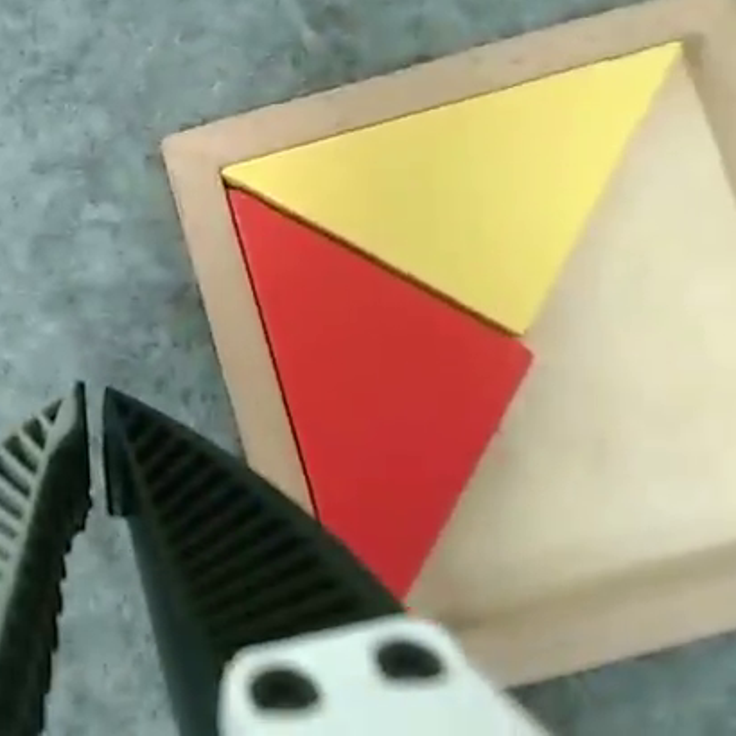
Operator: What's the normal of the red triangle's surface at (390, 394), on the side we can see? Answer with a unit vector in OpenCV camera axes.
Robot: (0.16, -0.05, -0.99)
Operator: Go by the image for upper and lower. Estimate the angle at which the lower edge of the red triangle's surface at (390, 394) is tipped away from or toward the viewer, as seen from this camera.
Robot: toward by 1°
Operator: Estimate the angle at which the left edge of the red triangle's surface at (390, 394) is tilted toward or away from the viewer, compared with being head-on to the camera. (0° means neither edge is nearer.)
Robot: toward by 11°
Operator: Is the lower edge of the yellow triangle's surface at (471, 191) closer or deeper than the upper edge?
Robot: closer
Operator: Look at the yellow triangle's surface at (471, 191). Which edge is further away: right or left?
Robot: right
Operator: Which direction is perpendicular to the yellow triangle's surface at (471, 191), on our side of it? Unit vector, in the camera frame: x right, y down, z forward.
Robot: (0.17, -0.07, -0.98)
